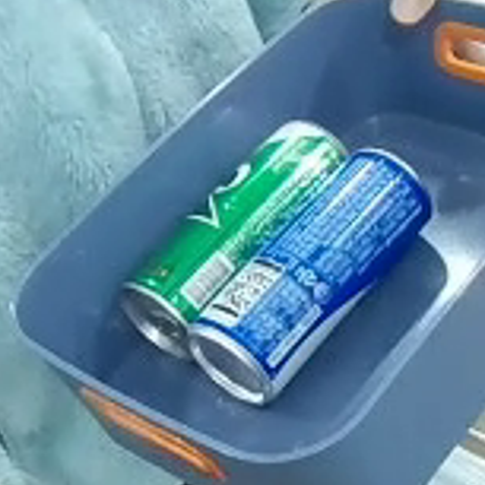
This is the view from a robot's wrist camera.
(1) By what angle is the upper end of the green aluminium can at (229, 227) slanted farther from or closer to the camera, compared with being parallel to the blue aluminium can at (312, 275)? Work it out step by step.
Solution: Ends: upper (327, 131); lower (134, 327)
Axis, lower to upper (right, down, forward): [0.64, -0.67, 0.38]
Other ends: upper (411, 169); lower (217, 383)
Other axis, lower to upper: [0.62, -0.66, 0.42]
Result: closer to the camera by 2°
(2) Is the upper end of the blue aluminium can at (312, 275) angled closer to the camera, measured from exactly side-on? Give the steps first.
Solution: Ends: upper (411, 169); lower (217, 383)
Axis, lower to upper (right, down, forward): [0.62, -0.66, 0.42]
Result: nope
